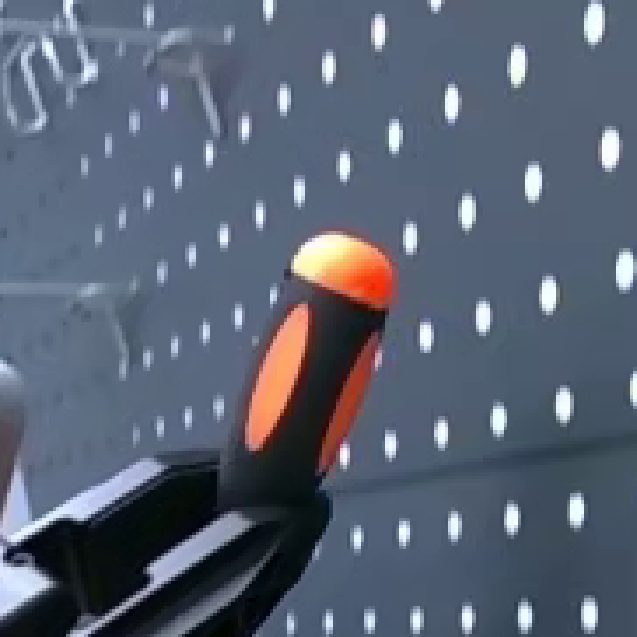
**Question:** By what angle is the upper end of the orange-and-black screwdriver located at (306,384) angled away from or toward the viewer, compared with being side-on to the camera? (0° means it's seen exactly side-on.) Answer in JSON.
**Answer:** {"direction": "toward", "degrees": 17}

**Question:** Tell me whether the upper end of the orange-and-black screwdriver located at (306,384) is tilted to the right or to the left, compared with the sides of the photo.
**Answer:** right

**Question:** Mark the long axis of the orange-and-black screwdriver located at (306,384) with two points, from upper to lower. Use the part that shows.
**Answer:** (358,238) and (256,523)

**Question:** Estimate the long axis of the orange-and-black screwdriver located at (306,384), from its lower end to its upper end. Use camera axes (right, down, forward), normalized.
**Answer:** (0.34, -0.91, -0.24)

